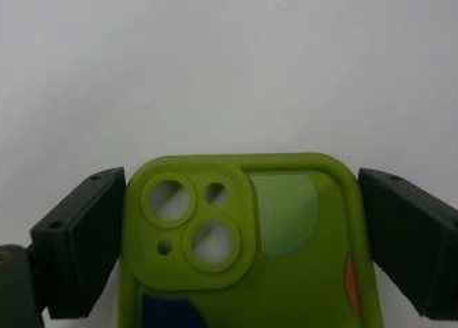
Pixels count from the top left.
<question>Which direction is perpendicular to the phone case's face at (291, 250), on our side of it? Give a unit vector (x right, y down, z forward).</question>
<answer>[0.04, -0.18, -0.98]</answer>
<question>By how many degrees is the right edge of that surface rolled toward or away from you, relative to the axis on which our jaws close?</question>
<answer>0°</answer>
